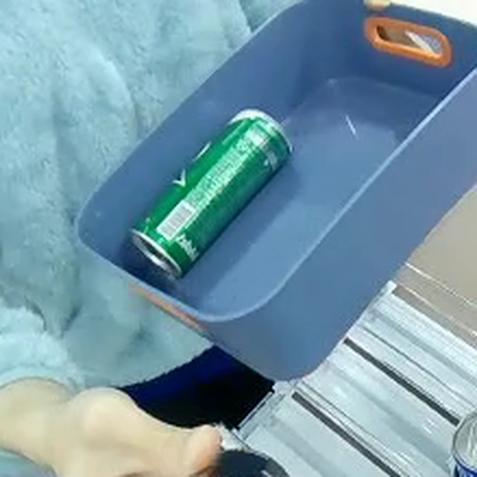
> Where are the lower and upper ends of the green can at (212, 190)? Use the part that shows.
(148, 260) and (278, 123)
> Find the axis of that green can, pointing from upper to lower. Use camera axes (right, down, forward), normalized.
[-0.64, 0.72, -0.26]
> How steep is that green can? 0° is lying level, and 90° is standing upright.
1 degree.
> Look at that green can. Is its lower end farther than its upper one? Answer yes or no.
No.
